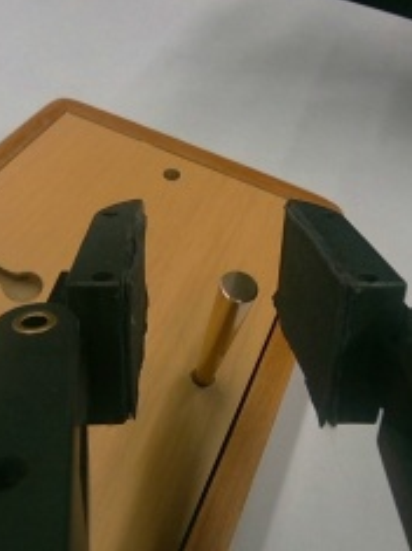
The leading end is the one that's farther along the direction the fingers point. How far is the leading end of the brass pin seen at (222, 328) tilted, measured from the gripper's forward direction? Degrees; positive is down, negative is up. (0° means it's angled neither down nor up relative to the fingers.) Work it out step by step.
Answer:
Ends: lower (201, 386); upper (243, 272)
Axis, upper to lower (right, down, forward): (-0.19, 0.66, 0.73)
Fingers: (-0.04, -0.31, 0.95)
Result: 60
